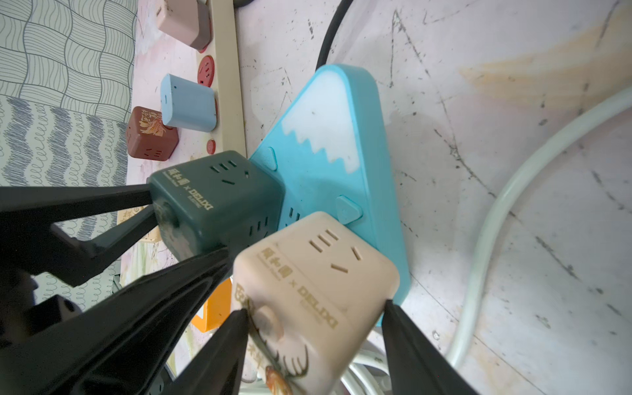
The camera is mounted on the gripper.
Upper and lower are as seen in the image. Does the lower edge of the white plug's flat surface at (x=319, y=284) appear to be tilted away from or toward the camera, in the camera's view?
toward
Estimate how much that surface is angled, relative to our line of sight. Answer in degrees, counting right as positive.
18
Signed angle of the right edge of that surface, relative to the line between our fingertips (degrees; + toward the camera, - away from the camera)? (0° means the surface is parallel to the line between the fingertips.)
-13
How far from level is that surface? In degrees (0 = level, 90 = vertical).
71°
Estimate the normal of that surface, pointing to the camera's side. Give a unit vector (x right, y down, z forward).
x=0.24, y=-0.79, z=-0.57
